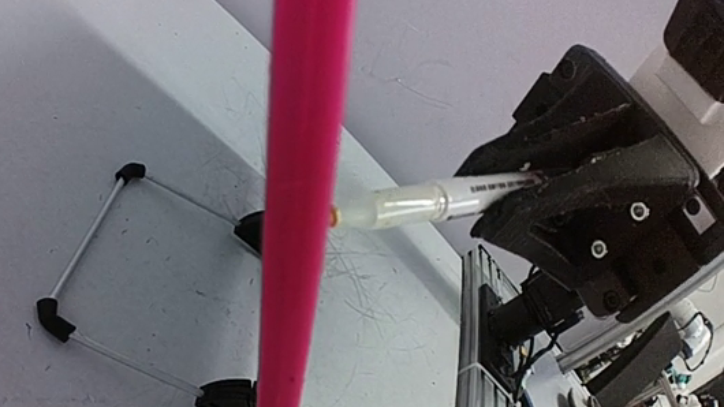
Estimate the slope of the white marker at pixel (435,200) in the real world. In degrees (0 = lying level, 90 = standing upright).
30°.
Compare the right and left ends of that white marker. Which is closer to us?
Left.
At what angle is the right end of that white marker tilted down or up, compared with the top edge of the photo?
12° up.
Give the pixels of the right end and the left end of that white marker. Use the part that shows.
(540,178) and (330,222)
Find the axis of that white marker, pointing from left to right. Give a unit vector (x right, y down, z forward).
(0.85, -0.16, 0.50)
